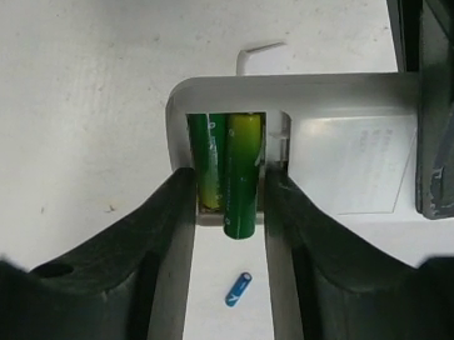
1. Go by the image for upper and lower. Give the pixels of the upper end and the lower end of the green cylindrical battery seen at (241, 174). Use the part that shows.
(244, 113) and (238, 237)
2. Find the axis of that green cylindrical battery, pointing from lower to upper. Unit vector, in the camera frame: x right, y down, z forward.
(0.02, -0.78, -0.63)
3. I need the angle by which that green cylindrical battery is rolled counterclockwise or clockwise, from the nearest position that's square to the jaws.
clockwise by 2°
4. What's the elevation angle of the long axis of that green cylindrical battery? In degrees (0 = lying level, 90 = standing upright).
5°
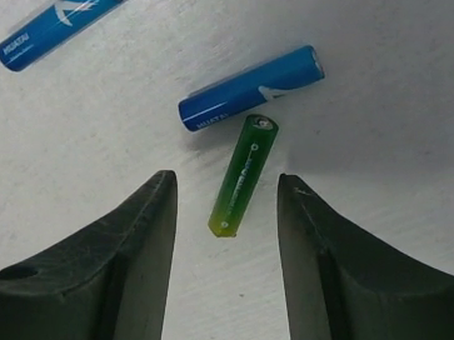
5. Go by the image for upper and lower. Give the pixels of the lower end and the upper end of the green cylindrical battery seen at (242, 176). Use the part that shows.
(218, 236) and (266, 117)
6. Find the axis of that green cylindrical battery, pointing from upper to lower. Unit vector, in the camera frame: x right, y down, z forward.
(-0.30, 0.79, 0.54)
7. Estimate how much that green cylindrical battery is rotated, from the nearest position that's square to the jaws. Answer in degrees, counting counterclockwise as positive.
-19
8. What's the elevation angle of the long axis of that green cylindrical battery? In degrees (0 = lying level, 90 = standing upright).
0°
